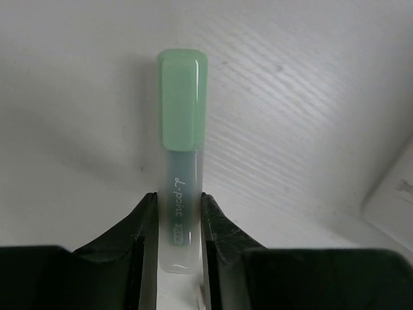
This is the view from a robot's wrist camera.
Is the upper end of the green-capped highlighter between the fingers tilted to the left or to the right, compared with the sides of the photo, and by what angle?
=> Right by 1 degree.
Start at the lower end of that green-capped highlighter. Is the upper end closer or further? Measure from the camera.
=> Closer.
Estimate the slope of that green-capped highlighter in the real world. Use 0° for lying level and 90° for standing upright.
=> 4 degrees.
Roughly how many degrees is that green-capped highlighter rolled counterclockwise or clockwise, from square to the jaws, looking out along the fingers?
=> CW by 2 degrees.
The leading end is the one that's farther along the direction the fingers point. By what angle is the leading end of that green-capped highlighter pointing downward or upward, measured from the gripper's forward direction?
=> Up by 59 degrees.
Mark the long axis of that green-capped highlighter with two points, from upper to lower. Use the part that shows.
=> 182,49 and 179,273
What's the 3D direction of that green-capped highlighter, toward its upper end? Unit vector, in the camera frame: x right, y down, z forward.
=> (0.04, -0.95, -0.29)
